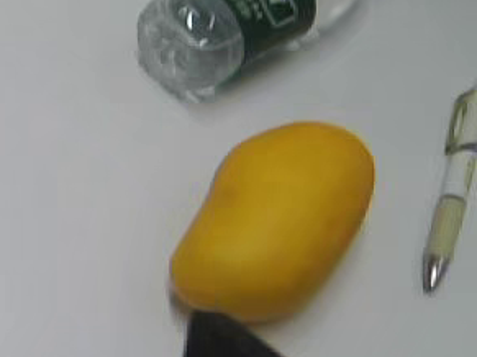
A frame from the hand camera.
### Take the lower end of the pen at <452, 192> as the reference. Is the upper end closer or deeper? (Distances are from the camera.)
Deeper.

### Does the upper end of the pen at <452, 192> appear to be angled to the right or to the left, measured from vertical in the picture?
Right.

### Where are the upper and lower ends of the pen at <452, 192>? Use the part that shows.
<473, 88> and <431, 293>

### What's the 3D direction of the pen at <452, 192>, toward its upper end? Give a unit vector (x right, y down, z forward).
[0.27, -0.73, 0.63]

